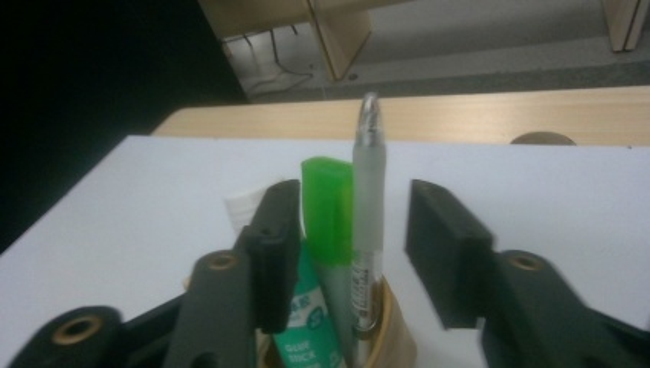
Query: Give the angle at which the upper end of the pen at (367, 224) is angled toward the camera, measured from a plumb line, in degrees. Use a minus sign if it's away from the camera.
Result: -21
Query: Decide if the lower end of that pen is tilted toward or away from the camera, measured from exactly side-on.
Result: Away from the camera
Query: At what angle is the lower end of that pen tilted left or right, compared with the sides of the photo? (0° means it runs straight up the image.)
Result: 1° left
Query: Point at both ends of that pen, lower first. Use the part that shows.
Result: (365, 366) and (369, 94)
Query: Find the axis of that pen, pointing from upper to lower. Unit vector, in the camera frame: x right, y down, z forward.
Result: (0.03, 0.94, 0.34)
